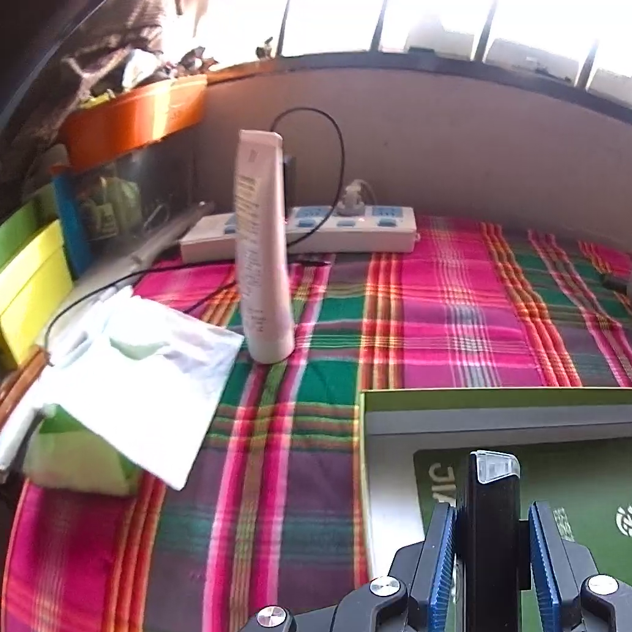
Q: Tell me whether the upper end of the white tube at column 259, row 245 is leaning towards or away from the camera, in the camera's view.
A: Towards.
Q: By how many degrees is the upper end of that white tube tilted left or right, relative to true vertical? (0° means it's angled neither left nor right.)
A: Right by 3°.
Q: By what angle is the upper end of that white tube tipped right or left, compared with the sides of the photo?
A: Left by 2°.
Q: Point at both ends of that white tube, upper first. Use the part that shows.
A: column 263, row 127 and column 271, row 363
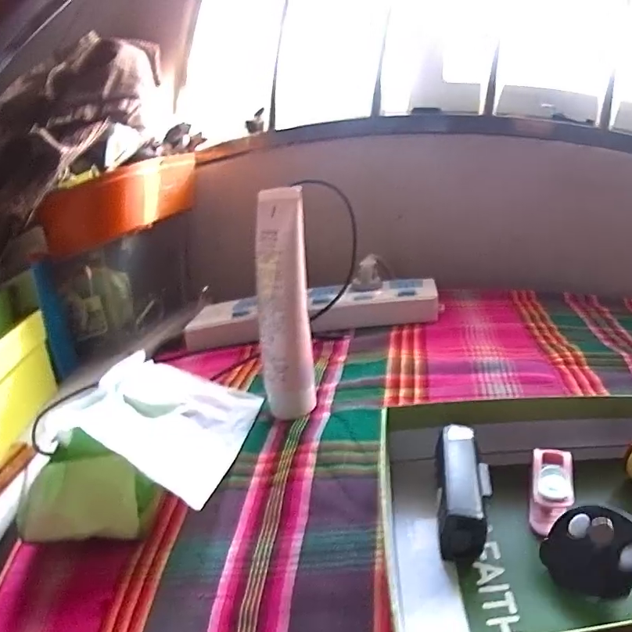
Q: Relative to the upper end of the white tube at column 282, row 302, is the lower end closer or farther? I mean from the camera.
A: Farther.
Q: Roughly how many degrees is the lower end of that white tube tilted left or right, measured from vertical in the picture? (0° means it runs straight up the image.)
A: Right by 4°.
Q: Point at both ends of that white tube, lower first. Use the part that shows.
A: column 295, row 418 and column 280, row 187
